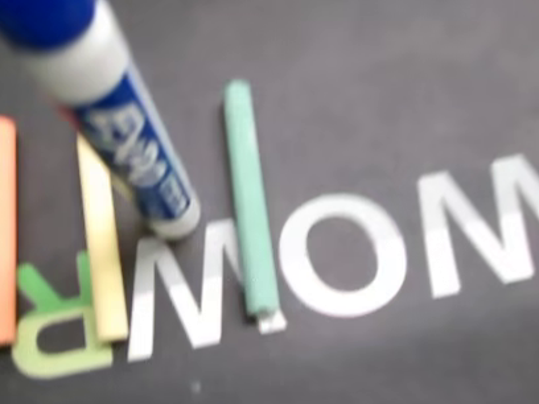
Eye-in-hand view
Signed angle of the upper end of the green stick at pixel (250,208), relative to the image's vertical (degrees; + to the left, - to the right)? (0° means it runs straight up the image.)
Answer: 8
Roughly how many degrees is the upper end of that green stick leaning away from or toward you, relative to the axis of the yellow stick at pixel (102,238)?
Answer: Away from me by 1 degree
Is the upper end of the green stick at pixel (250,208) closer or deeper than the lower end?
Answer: Deeper
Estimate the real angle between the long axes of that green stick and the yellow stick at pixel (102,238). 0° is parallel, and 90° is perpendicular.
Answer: 6 degrees
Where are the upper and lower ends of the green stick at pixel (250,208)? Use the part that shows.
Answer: (233,79) and (267,333)
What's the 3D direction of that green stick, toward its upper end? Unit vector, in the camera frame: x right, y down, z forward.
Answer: [-0.14, -0.92, 0.36]
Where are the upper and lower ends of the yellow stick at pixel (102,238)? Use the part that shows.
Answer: (88,134) and (114,341)
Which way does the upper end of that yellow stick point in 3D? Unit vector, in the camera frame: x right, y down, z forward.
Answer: [-0.23, -0.91, 0.35]
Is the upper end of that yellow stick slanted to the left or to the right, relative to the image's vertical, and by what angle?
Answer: To the left by 7 degrees
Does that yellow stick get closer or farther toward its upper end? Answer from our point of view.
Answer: Farther
